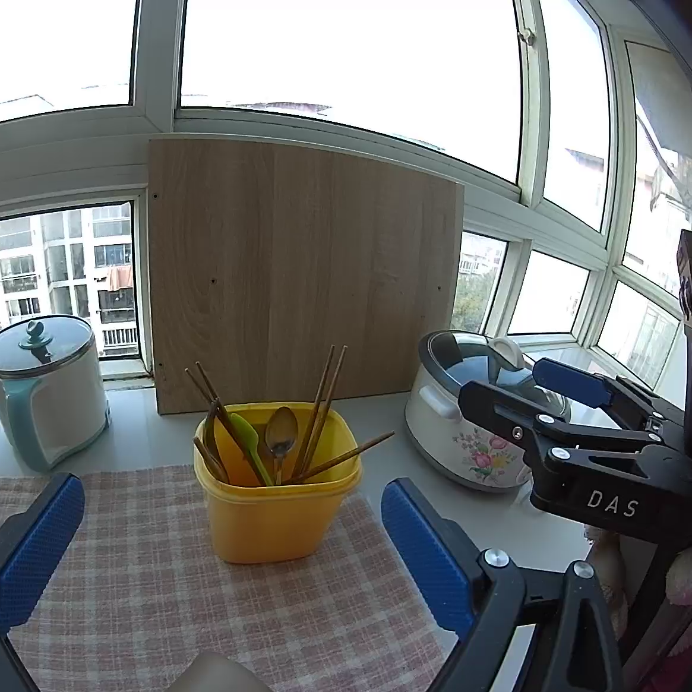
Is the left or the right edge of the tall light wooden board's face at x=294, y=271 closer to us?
Left
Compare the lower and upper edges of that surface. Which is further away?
Lower
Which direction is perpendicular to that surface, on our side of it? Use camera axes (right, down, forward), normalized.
x=0.47, y=0.33, z=-0.82
